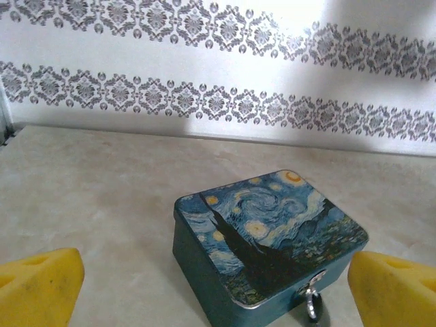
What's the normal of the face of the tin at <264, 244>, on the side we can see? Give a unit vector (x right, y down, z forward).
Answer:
[0.16, -0.81, -0.56]
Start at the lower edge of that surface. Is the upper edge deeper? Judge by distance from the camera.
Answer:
Yes.
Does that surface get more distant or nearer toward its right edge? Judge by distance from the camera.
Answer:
More distant.
